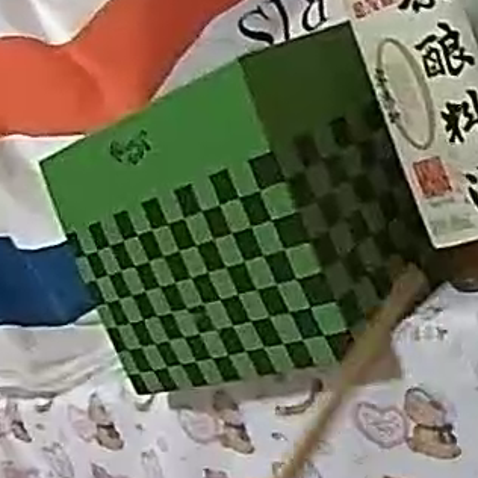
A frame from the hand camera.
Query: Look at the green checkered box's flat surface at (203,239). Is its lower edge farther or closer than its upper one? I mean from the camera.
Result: Farther
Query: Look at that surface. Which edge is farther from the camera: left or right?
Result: The left edge
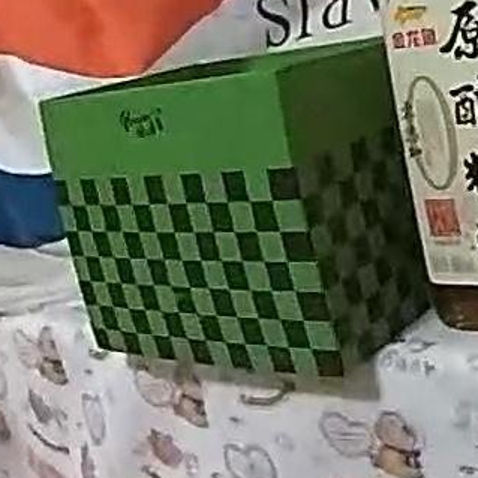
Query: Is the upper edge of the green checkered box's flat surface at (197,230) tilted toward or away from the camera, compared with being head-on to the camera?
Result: Toward the camera
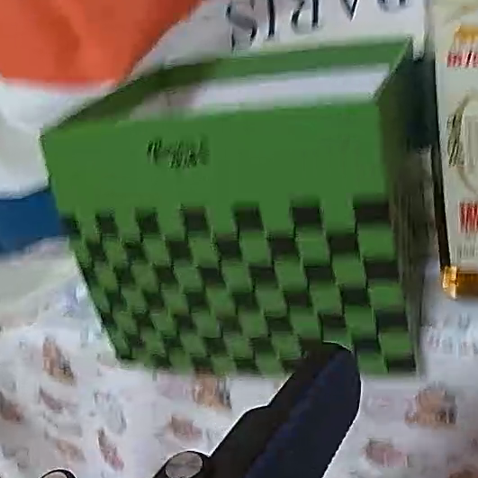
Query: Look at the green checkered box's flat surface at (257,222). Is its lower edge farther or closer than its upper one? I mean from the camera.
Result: Farther
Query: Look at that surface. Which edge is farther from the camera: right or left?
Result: The left edge
